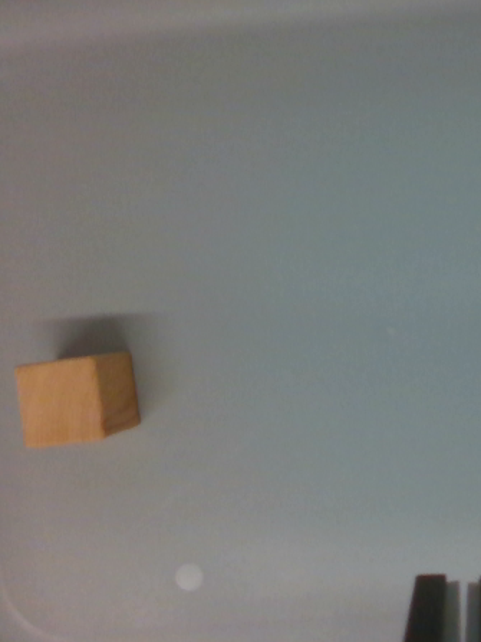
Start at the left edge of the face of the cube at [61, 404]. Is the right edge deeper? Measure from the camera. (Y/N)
N
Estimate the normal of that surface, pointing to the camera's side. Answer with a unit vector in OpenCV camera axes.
x=-0.32, y=0.03, z=-0.95
